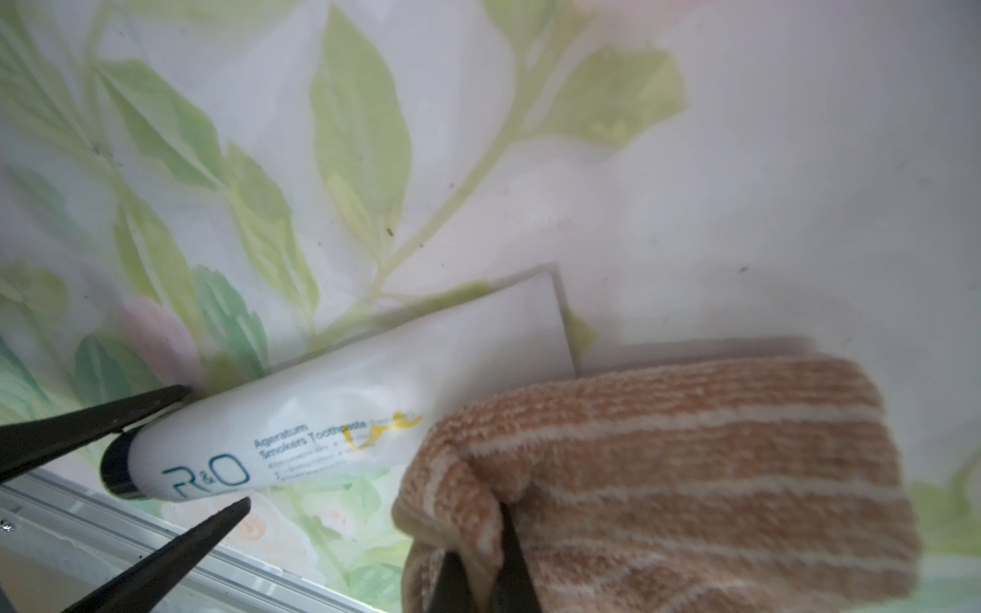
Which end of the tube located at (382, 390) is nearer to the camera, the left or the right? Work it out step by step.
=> Ends: right (564, 318); left (107, 501)
Axis, left to right (right, down, forward): (0.92, -0.36, -0.17)
Result: Right.
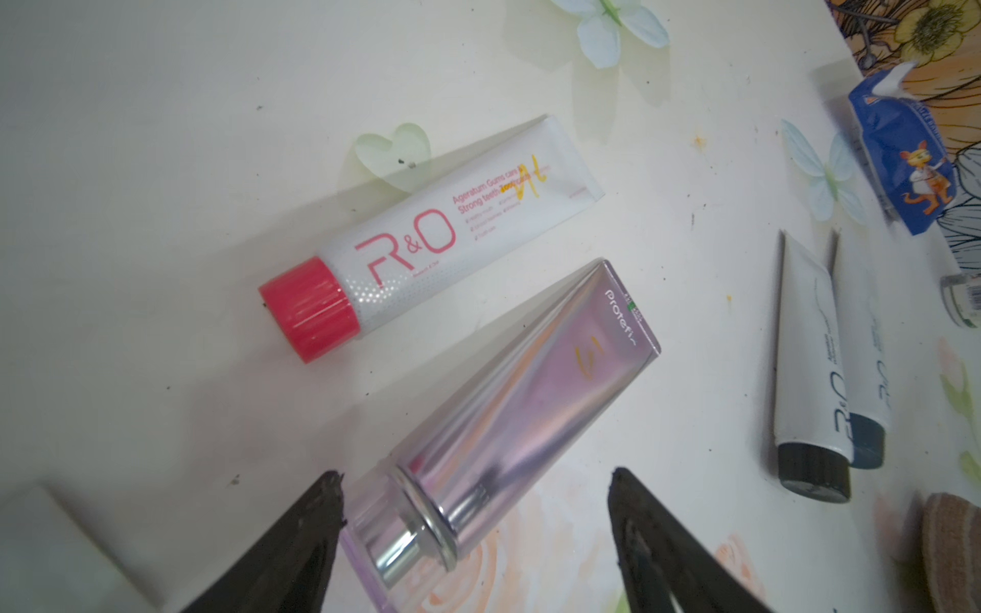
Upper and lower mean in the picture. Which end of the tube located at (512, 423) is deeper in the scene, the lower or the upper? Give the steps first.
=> Ends: lower (359, 579); upper (641, 291)
Axis, upper to lower (right, down, forward): (-0.73, 0.53, -0.43)
Result: Upper.
